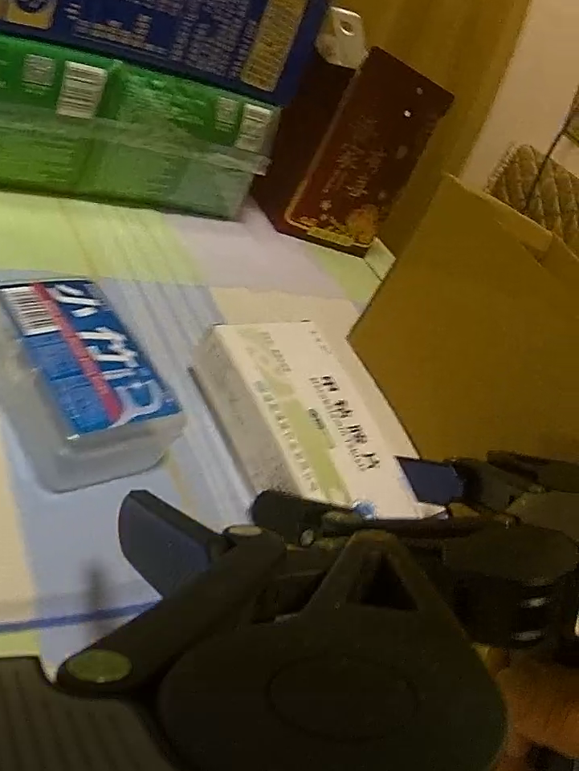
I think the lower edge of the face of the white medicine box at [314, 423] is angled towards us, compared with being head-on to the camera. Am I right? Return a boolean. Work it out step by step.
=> Normal (right, down, forward): (0.54, -0.60, -0.59)
Result: true
